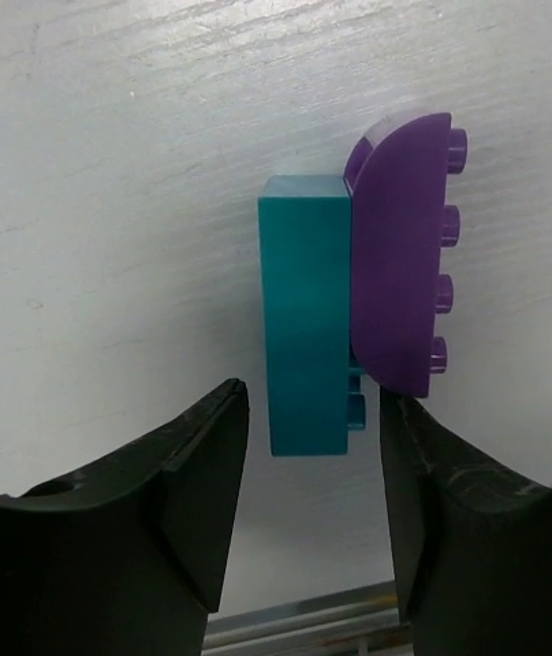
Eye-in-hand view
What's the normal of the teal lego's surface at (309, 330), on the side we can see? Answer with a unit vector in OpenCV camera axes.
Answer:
x=-0.08, y=0.39, z=-0.92
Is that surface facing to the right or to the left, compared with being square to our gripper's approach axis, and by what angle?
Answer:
2° right
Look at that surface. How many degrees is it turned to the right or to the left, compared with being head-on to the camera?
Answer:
1° left
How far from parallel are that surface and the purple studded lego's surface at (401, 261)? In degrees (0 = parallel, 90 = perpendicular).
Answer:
1°
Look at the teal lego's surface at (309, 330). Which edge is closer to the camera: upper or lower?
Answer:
upper
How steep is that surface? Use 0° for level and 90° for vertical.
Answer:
0°
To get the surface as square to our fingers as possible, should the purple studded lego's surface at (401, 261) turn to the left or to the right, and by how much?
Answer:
turn it 1° left
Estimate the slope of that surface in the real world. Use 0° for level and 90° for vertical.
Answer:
1°
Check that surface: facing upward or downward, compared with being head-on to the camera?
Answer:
down
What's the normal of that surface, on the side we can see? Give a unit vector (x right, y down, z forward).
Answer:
x=-0.09, y=0.39, z=-0.92
